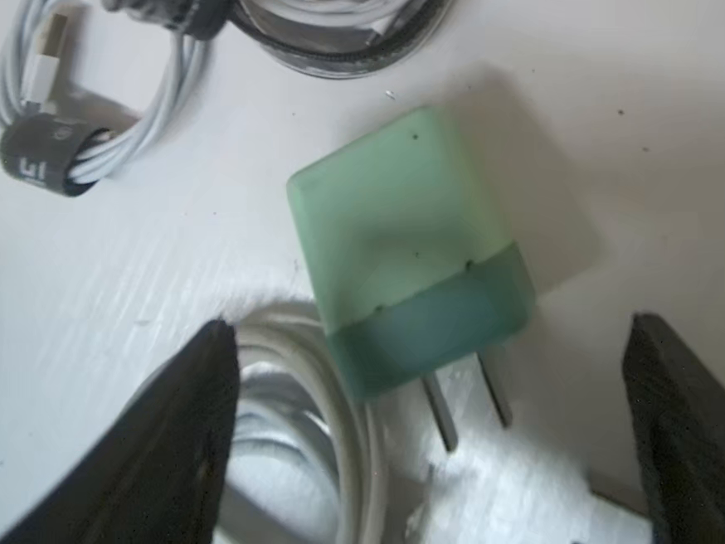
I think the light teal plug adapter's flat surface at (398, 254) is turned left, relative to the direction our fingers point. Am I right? Yes
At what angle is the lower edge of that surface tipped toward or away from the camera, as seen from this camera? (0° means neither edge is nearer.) 5 degrees away from the camera
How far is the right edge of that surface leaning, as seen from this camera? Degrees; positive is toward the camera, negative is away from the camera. 16
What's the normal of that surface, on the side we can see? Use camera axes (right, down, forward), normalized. (-0.33, 0.10, -0.94)
